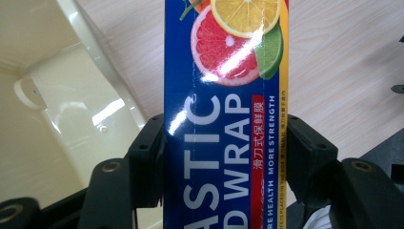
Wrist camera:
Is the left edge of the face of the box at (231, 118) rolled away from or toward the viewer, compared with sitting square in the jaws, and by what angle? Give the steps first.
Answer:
Normal (right, down, forward): x=0.01, y=0.00, z=-1.00
Line between the fingertips: x=1.00, y=0.00, z=0.00
Result: 0°
